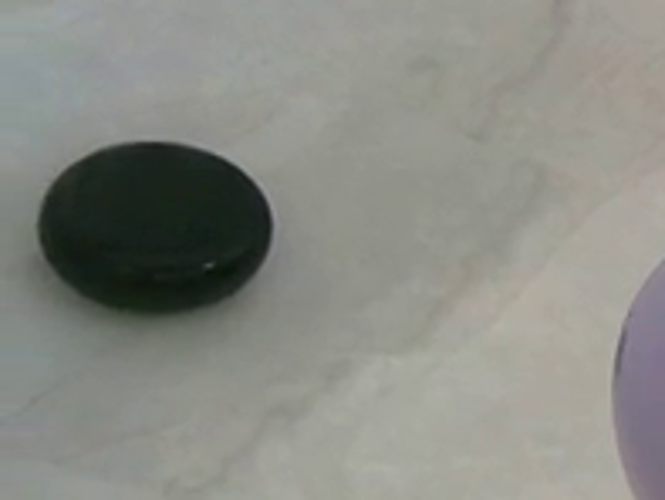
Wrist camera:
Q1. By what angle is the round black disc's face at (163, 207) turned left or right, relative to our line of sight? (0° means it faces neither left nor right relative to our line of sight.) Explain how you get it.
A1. Normal (right, down, forward): x=0.16, y=-0.62, z=-0.77
Result: 7° right.

